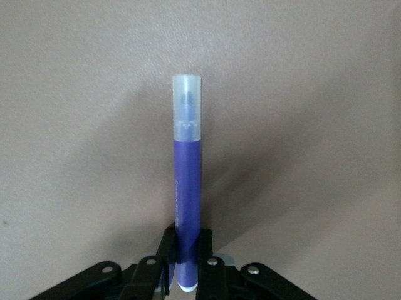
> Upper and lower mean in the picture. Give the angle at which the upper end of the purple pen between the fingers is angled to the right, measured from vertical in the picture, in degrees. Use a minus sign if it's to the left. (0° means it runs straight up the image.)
0
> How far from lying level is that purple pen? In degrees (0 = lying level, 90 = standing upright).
0 deg.
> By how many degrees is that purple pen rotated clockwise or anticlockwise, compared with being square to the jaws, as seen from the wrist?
2 deg clockwise.
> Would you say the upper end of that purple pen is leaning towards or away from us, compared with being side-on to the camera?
Towards us.
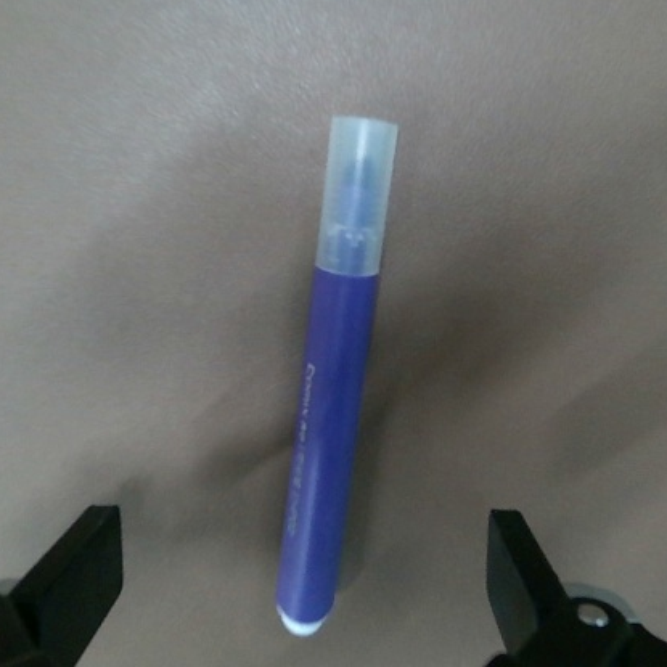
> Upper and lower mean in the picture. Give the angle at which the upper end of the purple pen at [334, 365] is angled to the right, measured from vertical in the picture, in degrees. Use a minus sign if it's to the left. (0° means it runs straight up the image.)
7
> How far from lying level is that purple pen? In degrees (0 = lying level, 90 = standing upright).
2 deg.
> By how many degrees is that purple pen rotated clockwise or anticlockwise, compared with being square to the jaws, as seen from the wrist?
8 deg clockwise.
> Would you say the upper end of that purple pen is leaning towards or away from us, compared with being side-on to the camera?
Towards us.
